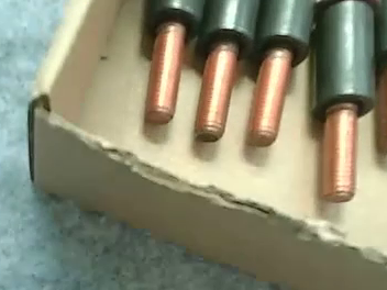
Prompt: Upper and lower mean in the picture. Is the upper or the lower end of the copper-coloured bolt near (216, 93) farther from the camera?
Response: upper

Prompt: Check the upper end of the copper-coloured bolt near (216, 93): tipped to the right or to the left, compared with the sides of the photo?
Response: right

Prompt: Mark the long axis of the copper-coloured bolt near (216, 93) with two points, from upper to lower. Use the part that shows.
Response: (226, 41) and (206, 141)

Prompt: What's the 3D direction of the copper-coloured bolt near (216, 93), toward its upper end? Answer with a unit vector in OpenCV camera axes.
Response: [0.16, -0.90, 0.40]

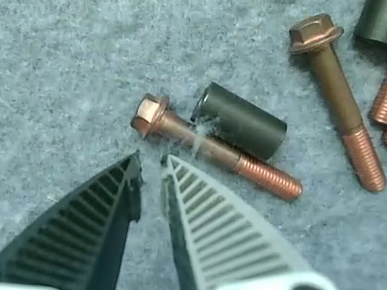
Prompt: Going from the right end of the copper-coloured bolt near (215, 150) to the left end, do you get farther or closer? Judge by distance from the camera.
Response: closer

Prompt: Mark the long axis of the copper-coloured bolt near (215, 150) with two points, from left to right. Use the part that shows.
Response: (136, 109) and (300, 194)

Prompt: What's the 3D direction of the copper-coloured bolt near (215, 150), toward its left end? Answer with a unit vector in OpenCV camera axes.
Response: [-0.87, -0.45, -0.20]

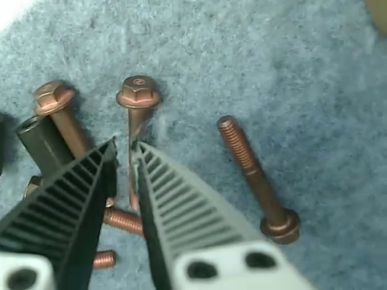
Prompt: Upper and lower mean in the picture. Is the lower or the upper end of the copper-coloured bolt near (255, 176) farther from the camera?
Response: lower

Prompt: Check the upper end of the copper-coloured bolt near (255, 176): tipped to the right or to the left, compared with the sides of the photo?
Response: left

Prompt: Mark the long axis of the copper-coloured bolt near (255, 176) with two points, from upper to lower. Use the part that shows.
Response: (223, 116) and (290, 243)

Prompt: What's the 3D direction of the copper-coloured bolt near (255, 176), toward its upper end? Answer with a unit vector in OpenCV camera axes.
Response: [-0.44, -0.80, -0.40]

